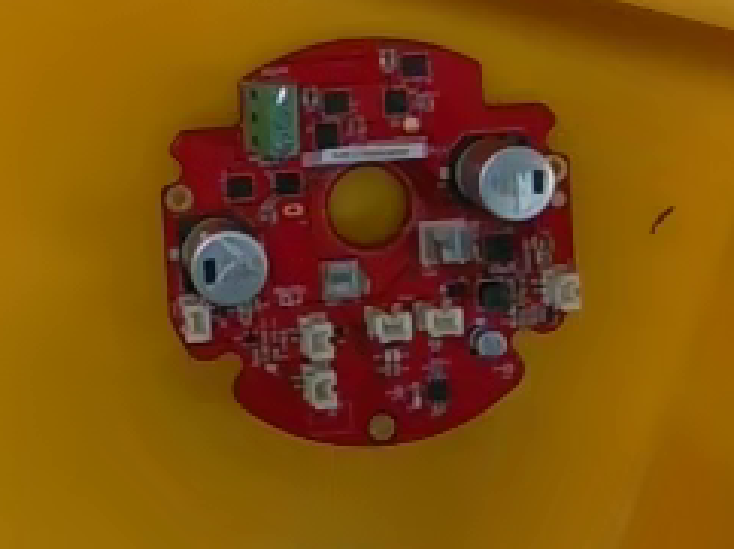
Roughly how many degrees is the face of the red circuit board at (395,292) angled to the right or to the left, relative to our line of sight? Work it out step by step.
Normal (right, down, forward): (0.27, 0.22, -0.94)
Result: To the right by 17°

